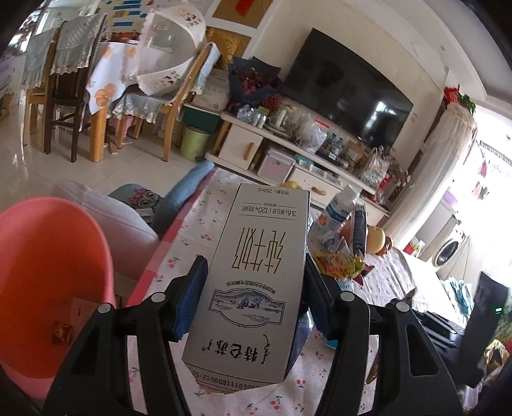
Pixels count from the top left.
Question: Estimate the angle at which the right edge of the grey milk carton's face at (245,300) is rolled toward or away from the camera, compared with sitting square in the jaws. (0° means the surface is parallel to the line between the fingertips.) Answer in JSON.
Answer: {"direction": "toward", "degrees": 6}

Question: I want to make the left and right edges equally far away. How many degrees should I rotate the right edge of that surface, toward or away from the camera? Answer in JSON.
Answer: {"turn": "away", "degrees": 8}

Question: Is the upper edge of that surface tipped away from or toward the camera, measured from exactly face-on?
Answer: away

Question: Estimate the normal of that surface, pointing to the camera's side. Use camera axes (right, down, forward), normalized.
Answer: (-0.08, -0.61, -0.79)

